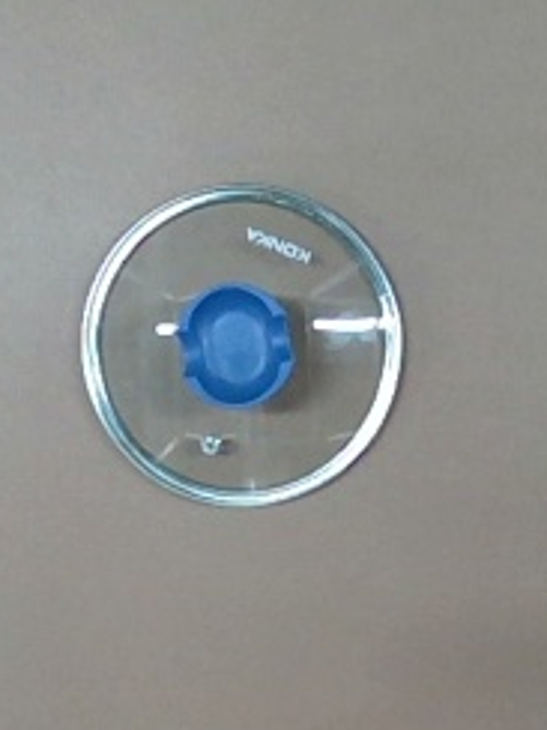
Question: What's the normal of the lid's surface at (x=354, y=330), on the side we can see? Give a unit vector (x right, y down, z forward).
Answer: [-0.05, 0.02, -1.00]

